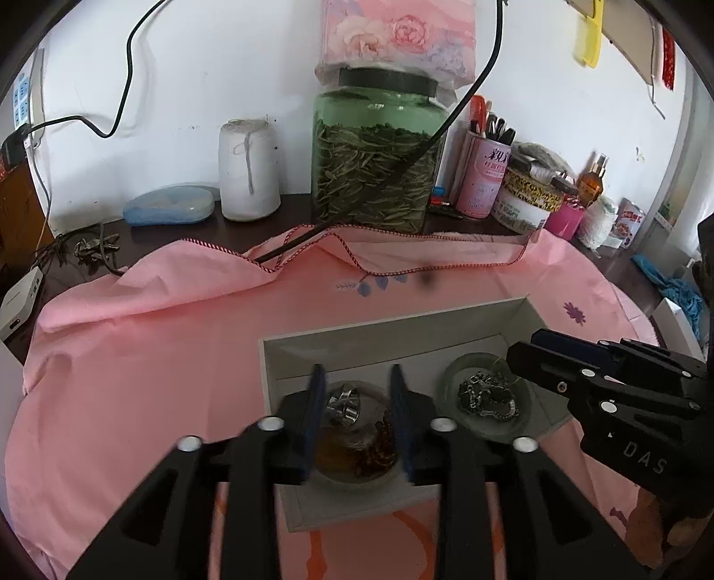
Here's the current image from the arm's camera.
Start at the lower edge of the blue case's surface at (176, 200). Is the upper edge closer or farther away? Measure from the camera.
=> Farther away
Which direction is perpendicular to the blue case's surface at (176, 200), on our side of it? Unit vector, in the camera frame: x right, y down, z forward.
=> [0.14, -0.50, -0.85]
